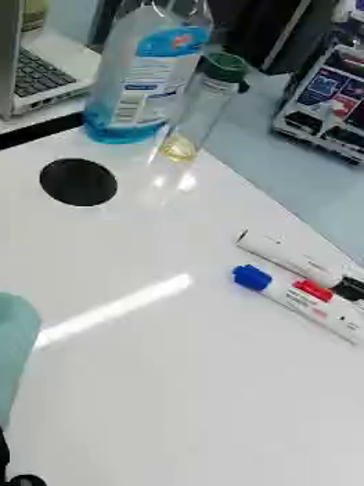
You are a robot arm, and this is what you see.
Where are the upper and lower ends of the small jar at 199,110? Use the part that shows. 229,54 and 172,159
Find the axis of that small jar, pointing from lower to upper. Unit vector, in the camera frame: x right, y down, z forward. x=0.40, y=-0.65, z=-0.65
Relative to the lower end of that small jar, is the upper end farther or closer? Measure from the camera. Closer
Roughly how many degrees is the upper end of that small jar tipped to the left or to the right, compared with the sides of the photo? To the right by 28 deg
